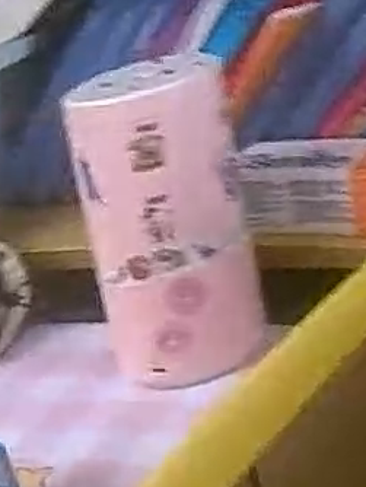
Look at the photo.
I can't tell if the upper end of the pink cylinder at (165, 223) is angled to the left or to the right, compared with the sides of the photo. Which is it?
left
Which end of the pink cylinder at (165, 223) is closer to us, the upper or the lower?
upper
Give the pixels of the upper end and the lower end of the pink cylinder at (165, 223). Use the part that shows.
(140, 62) and (196, 385)
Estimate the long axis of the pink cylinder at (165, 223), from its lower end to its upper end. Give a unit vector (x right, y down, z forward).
x=-0.20, y=-0.93, z=-0.32
